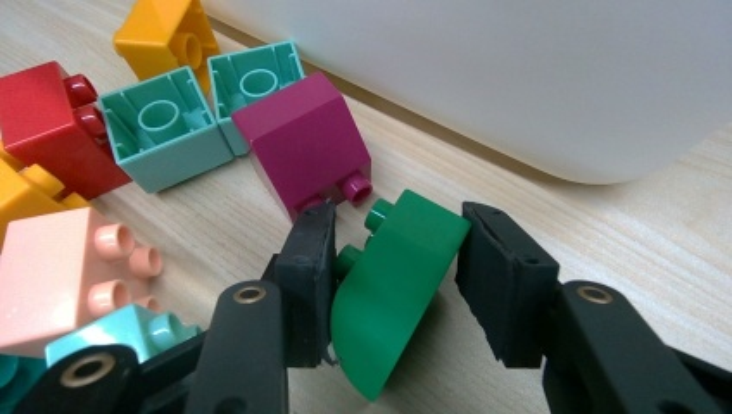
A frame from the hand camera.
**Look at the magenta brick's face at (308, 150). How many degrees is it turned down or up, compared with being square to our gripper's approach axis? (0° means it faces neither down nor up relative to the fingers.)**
down by 1 deg

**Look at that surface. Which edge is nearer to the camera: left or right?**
left

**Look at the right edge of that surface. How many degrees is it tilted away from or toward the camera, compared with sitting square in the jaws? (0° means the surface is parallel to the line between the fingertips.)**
away by 23 deg

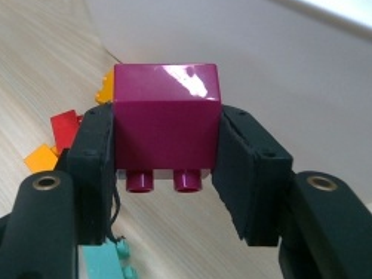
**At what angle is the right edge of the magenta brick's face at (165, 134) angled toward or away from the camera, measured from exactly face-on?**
away by 1 deg

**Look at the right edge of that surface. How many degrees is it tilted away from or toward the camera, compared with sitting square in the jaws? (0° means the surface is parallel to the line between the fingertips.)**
toward by 4 deg

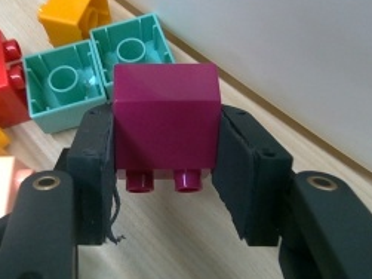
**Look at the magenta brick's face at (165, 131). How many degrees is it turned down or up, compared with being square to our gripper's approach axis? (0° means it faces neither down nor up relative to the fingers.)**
down by 2 deg

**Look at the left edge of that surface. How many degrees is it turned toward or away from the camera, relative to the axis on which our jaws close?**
toward by 3 deg

